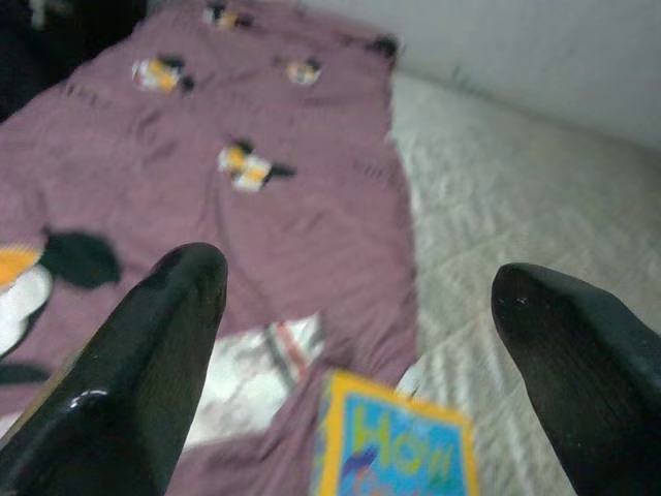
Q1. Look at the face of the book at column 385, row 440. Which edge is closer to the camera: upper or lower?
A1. The lower edge.

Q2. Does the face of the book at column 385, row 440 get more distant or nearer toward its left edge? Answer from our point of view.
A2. Nearer.

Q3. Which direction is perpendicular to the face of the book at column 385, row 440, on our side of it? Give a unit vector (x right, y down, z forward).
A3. (0.46, -0.57, -0.67)

